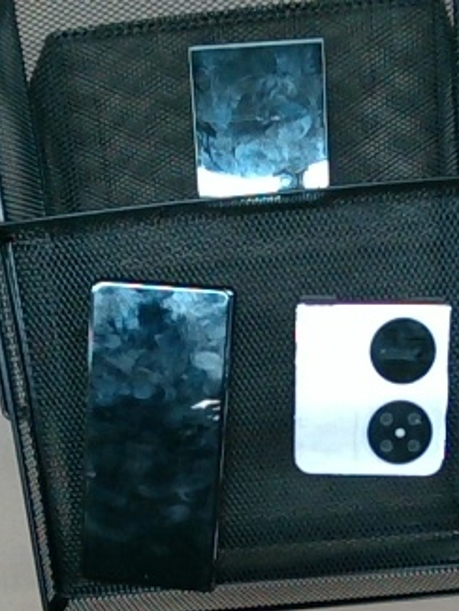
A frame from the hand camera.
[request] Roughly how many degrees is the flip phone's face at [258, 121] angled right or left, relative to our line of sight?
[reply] Left by 4 degrees.
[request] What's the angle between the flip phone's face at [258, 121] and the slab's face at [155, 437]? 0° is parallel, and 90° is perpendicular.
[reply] 5 degrees.
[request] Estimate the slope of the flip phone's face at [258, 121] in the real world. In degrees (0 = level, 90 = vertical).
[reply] 6 degrees.
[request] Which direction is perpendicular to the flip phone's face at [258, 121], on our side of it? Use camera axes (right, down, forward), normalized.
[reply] [-0.11, 0.10, -0.99]
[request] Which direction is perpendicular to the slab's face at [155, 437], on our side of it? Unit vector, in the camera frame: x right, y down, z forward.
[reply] [-0.10, 0.01, -1.00]
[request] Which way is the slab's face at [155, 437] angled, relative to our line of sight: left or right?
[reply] Left.
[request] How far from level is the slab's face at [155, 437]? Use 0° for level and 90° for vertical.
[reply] 2 degrees.
